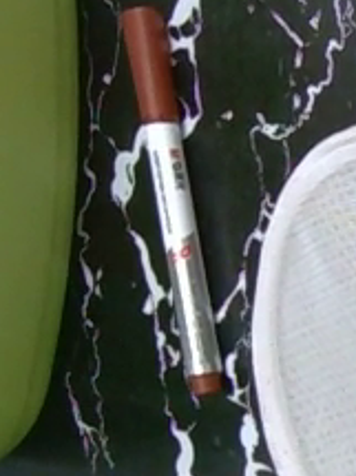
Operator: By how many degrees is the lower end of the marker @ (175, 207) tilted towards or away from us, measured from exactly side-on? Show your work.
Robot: Ends: lower (209, 395); upper (139, 7)
Axis, upper to lower (right, down, forward): x=0.13, y=0.99, z=-0.10
Result: Towards us by 7°
